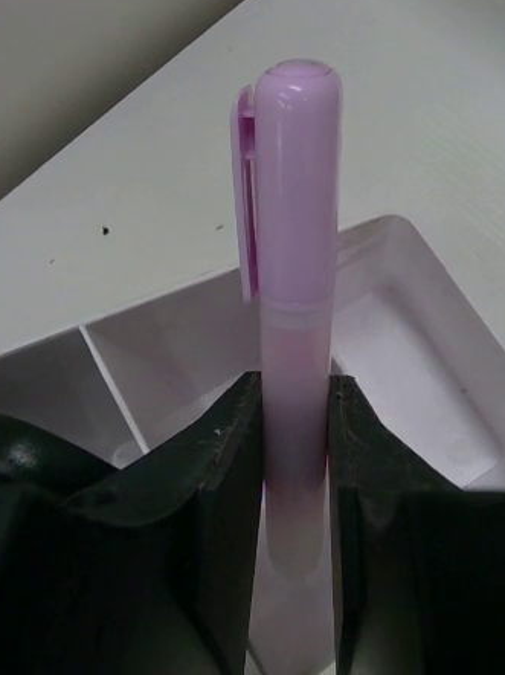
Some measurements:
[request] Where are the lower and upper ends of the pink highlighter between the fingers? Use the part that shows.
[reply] (297,576) and (288,60)
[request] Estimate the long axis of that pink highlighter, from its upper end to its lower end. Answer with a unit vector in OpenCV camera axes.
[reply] x=0.05, y=0.80, z=0.59
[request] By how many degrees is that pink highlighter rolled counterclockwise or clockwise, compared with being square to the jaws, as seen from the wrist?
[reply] 0 degrees
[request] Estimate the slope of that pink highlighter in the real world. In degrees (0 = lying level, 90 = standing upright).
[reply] 50 degrees
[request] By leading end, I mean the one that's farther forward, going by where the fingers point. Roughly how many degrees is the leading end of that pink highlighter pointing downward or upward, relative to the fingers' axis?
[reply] Upward by 74 degrees
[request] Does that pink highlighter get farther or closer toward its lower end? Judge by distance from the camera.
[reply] Farther
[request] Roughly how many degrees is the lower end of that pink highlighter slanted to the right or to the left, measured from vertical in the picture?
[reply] To the right by 1 degree
